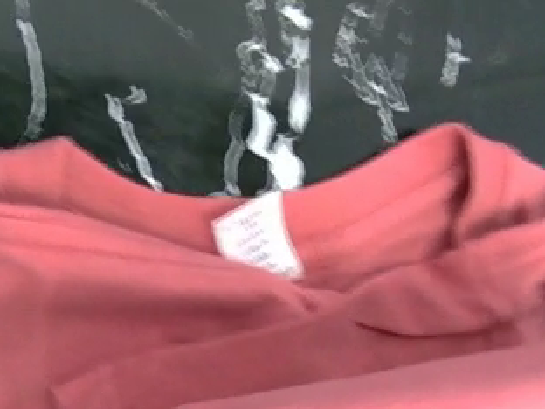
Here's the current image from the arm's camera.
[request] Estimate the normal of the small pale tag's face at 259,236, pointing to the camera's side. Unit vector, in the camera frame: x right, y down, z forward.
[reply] (0.59, -0.19, -0.79)
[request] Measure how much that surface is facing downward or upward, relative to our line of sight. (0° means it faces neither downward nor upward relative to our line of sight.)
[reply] 11 degrees upward
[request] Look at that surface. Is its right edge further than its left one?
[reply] yes
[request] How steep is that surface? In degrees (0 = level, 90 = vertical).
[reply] 13 degrees
